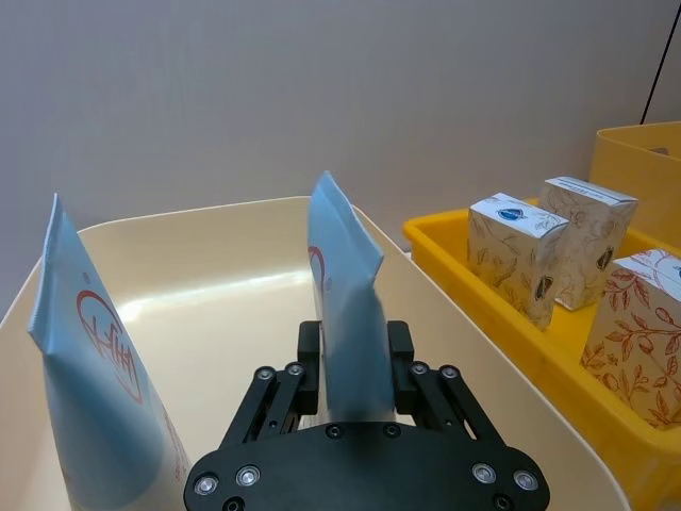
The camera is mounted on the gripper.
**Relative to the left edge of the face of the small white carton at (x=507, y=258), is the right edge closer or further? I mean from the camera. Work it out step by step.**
Normal (right, down, forward): x=-0.83, y=0.38, z=-0.42
Result: Closer.

